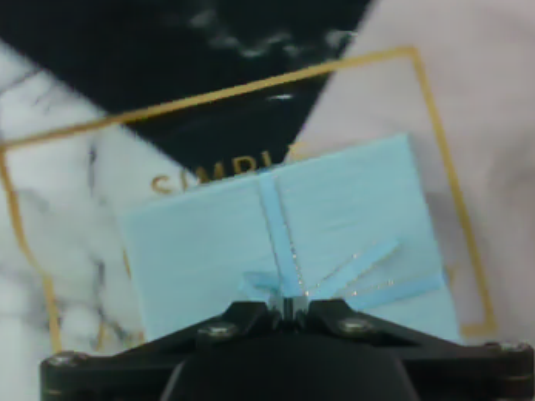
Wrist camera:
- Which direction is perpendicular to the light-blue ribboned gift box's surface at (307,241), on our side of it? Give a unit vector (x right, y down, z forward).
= (-0.04, 0.07, -1.00)
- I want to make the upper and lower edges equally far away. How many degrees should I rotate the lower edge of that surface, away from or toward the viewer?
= Turn it toward the viewer by 7 deg.
